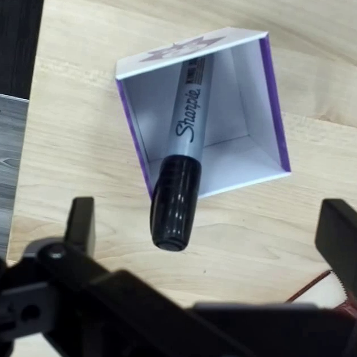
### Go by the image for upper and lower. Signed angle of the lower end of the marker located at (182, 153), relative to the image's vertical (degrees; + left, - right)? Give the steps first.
Ends: lower (166, 250); upper (200, 53)
Result: 10

